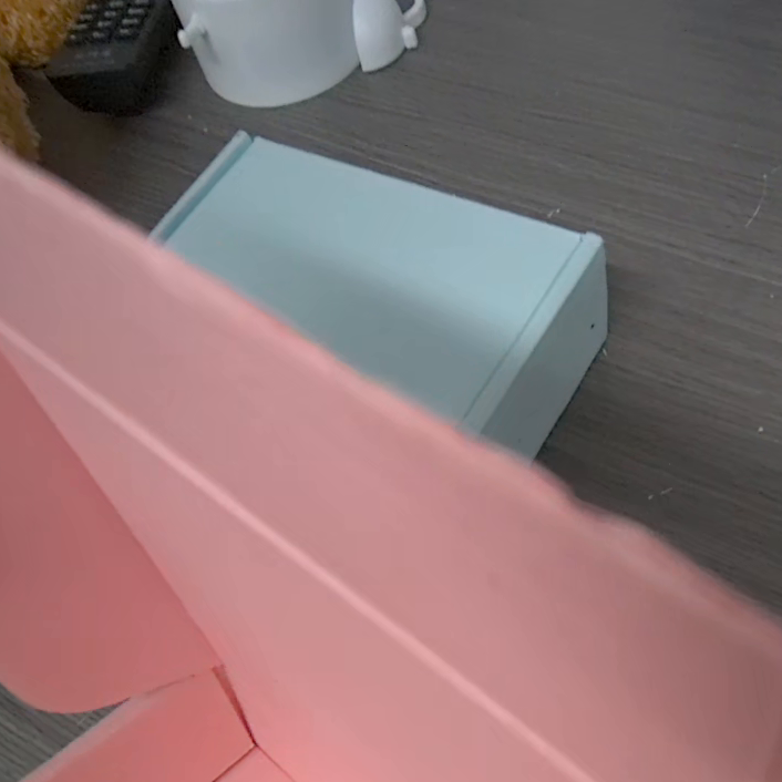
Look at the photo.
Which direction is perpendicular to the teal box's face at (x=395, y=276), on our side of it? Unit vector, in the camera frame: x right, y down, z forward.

[-0.30, -0.66, -0.69]

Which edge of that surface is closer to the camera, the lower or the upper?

Lower.

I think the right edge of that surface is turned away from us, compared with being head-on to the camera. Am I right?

No.

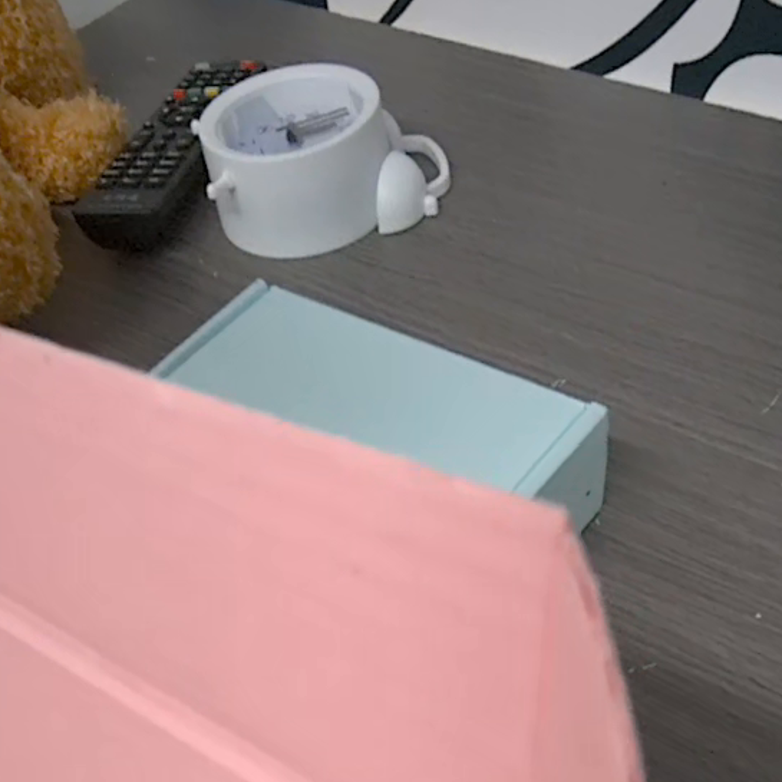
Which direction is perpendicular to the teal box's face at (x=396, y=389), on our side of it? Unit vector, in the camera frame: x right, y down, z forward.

[-0.16, -0.79, -0.59]

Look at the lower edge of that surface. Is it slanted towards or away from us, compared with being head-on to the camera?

Towards.

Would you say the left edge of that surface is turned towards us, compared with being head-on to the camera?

No.

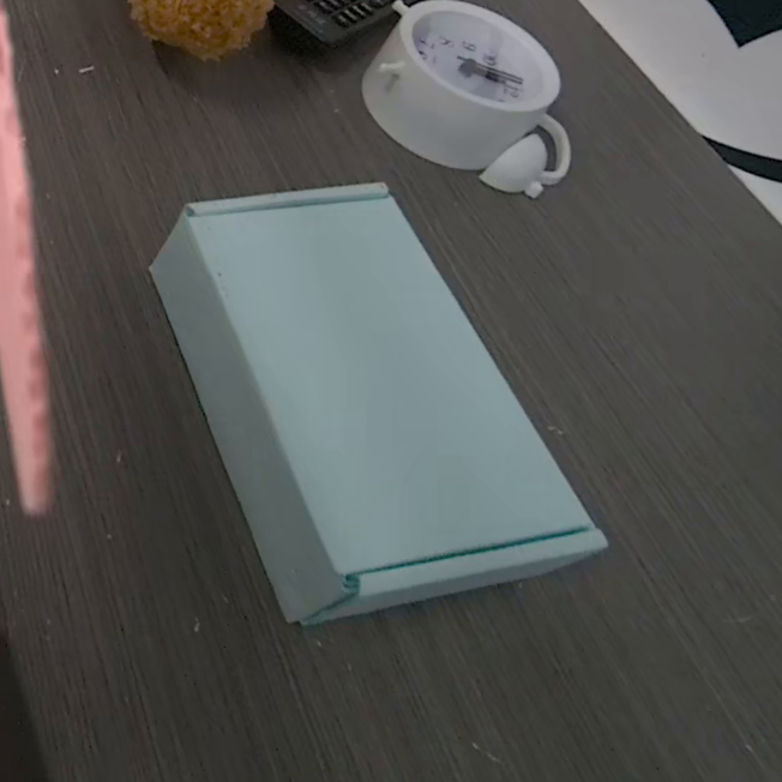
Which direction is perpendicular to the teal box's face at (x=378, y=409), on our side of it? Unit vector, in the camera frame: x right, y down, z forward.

[0.48, -0.47, -0.74]

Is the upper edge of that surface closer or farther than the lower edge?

Farther.

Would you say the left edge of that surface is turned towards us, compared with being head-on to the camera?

Yes.

